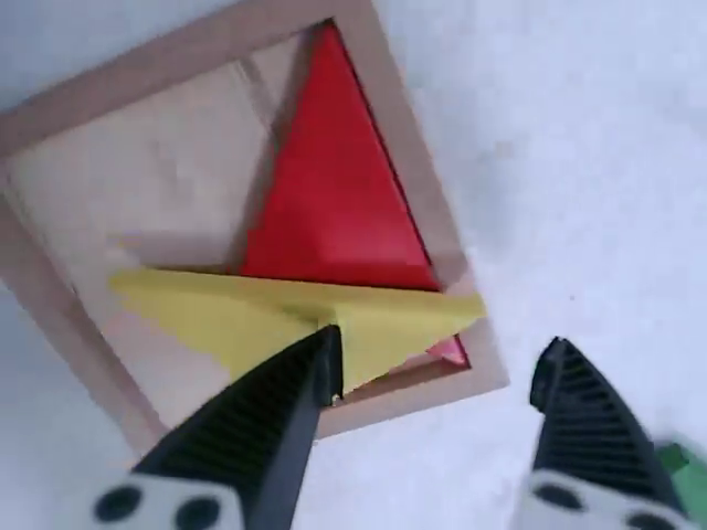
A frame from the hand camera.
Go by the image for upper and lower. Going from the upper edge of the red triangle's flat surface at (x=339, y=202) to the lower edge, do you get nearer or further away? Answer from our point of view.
Further away.
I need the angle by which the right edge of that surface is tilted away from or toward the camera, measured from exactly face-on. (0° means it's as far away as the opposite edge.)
Toward by 4 degrees.
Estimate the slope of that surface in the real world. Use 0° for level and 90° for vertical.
1 degree.
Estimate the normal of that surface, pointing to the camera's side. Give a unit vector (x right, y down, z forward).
(-0.04, 0.45, -0.89)
